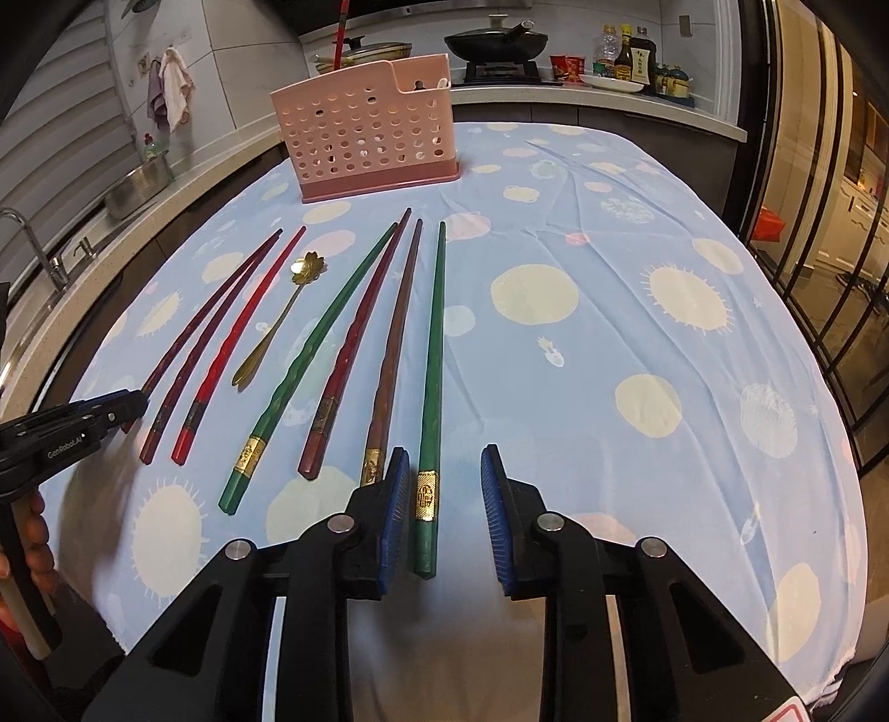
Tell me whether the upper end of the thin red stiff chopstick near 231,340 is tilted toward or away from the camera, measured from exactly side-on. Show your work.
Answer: Ends: upper 305,226; lower 176,463
Axis, lower to upper (right, down, forward): x=0.05, y=-0.76, z=0.65
Result: away
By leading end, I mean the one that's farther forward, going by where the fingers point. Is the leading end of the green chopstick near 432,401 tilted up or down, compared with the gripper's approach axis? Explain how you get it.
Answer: Ends: upper 443,222; lower 424,578
Axis, lower to upper (right, down, forward): x=0.02, y=-0.75, z=0.66
Fingers: x=0.00, y=-0.22, z=0.98
Result: up
